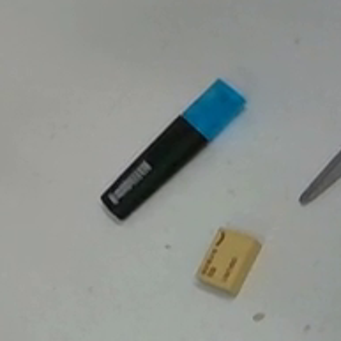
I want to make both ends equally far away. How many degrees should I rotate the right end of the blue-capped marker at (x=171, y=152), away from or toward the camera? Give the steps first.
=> Ends: right (x=235, y=89); left (x=111, y=212)
Axis, left to right (right, down, forward): (0.70, -0.71, -0.02)
Result: 0°
